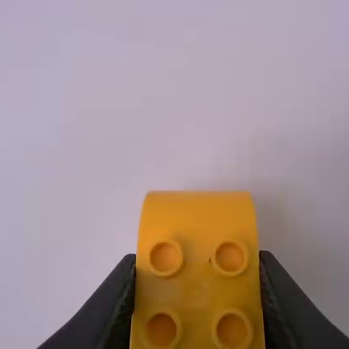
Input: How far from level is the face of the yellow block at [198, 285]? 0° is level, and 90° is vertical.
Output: 13 deg
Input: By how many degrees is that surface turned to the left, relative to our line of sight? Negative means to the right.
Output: 1
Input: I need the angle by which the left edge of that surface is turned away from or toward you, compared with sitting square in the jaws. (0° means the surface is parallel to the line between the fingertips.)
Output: 1 deg away from me
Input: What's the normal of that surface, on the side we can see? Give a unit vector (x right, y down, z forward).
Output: (-0.09, -0.30, -0.95)
